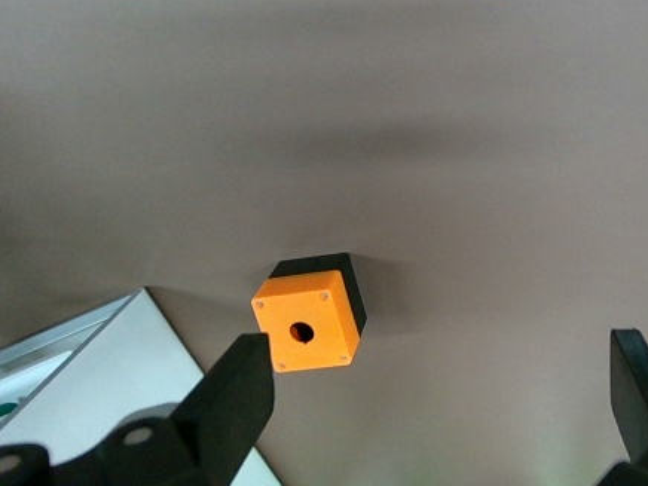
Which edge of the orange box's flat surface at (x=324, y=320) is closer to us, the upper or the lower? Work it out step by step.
Normal (right, down, forward): [-0.26, 0.47, -0.84]
Result: the upper edge
